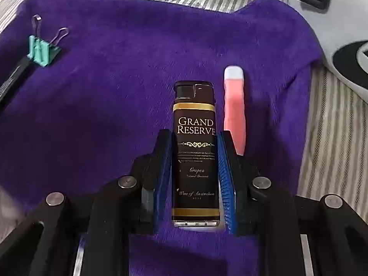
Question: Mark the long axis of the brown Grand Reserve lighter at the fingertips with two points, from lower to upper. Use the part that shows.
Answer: 197,227 and 192,80

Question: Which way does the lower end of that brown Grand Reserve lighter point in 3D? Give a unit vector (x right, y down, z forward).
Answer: x=0.02, y=0.97, z=-0.26

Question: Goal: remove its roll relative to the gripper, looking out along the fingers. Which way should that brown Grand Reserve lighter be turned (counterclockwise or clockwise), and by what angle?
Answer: turn it clockwise by 3°

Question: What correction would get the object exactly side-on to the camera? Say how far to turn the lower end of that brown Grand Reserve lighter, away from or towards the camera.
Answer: turn it away from the camera by 12°

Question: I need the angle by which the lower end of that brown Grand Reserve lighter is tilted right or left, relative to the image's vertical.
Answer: right by 2°

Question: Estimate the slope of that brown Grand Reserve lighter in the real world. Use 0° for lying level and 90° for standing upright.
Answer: 3°

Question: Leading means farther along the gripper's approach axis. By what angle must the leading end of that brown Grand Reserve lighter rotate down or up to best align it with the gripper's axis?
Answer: turn it down by 46°

